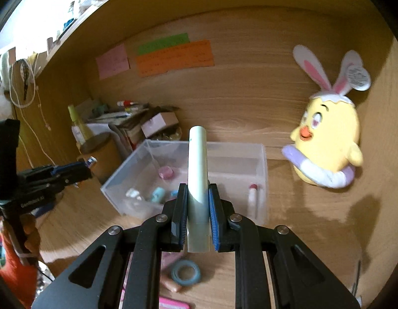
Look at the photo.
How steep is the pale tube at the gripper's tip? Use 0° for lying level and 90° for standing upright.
25 degrees

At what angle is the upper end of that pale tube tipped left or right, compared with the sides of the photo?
0 degrees

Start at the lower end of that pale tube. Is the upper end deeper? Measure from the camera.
yes

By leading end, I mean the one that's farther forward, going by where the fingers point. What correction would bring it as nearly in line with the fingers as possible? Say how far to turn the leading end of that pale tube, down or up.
turn it 45 degrees down

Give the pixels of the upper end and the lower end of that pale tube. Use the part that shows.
[197, 126] and [198, 252]

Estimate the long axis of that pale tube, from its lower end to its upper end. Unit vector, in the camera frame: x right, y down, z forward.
(-0.01, -0.88, 0.48)

